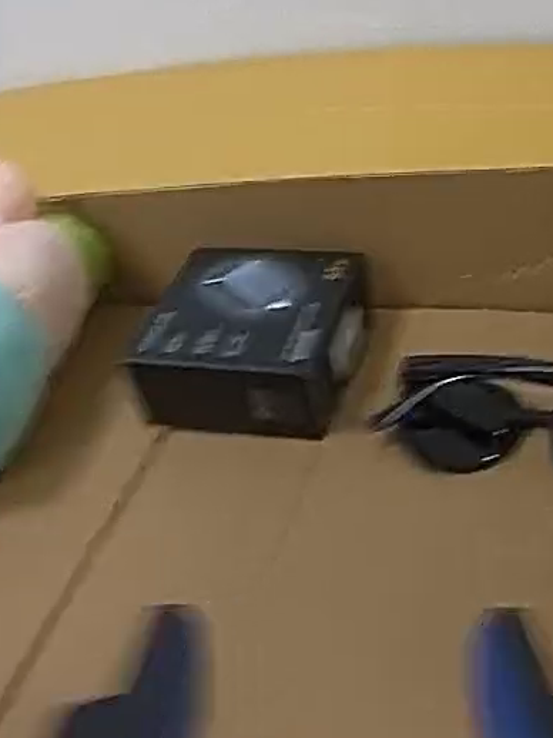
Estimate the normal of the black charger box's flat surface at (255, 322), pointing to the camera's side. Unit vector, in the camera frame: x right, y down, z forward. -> [-0.18, -0.75, -0.64]
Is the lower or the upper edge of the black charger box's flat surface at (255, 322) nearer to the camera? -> the lower edge
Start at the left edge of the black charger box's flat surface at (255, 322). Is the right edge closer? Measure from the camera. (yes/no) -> yes
